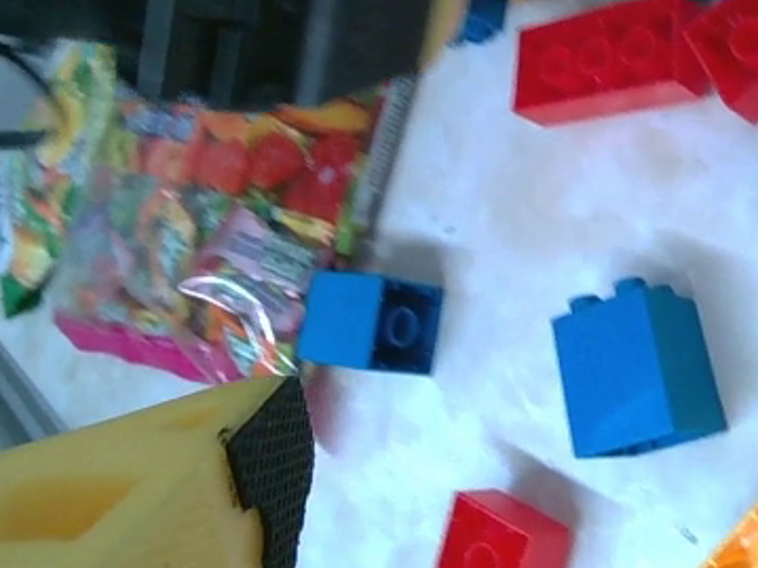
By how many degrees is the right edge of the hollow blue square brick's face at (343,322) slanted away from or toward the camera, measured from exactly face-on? 49 deg toward.
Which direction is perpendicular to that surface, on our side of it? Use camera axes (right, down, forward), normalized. (-0.72, -0.14, -0.68)
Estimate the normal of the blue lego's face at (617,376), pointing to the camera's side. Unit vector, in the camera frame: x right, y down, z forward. (-0.73, -0.15, -0.66)
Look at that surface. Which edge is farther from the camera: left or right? Left.
